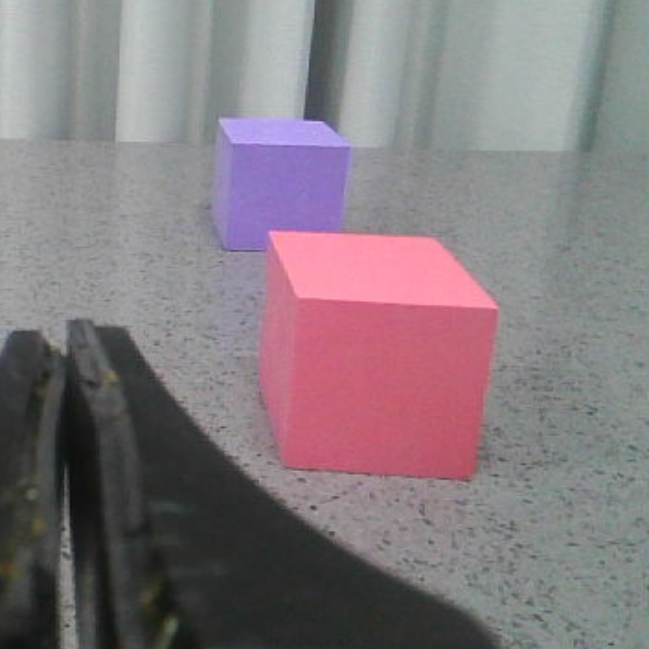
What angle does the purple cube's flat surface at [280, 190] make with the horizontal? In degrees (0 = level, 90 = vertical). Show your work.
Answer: Normal (right, down, forward): (0.23, 0.45, -0.87)
Up: (0.11, -0.90, -0.41)
Result: 89 degrees
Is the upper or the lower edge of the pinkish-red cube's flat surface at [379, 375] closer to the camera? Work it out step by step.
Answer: Normal (right, down, forward): (0.16, 0.44, -0.88)
Result: upper
